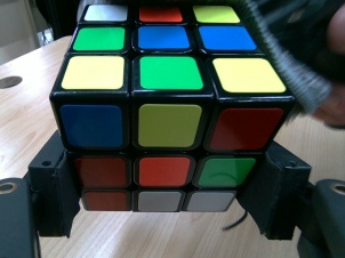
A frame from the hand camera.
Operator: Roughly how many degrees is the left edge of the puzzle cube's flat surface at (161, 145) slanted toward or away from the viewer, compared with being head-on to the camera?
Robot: toward by 6 deg
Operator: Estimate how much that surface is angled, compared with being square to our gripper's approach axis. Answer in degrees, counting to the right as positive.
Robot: -1
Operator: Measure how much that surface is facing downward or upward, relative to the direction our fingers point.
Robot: down by 25 deg
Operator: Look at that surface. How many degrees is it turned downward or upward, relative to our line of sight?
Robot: down by 45 deg
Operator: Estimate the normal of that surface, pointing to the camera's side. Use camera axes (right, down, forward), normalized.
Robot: x=0.10, y=0.65, z=-0.75
